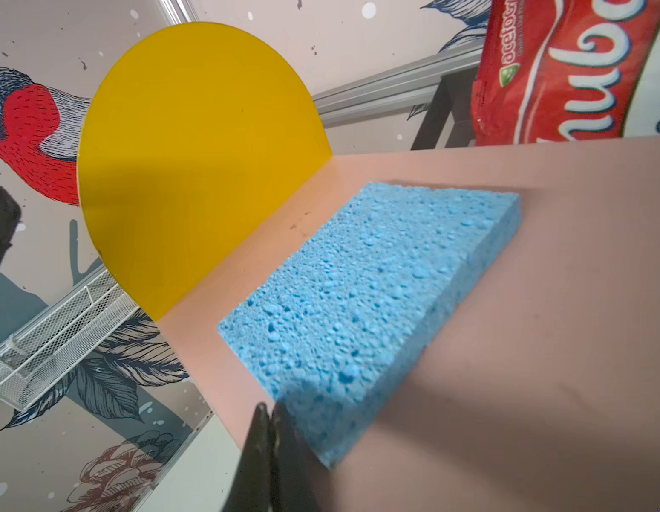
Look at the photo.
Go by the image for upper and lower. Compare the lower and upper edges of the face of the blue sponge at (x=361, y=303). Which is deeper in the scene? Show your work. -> Normal (right, down, forward): [-0.31, -0.69, -0.66]
Result: upper
